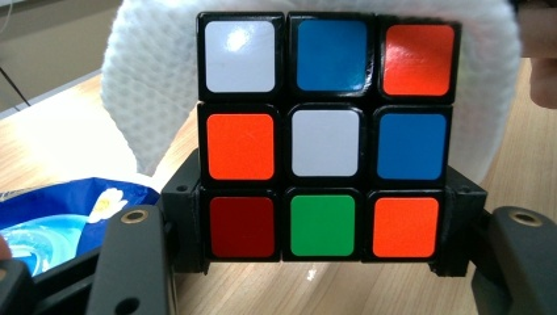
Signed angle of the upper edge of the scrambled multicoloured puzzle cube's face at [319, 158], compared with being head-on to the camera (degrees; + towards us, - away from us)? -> 11
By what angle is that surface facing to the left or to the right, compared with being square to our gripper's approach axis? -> Left by 3°
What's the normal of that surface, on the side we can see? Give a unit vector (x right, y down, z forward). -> x=-0.05, y=0.20, z=-0.98
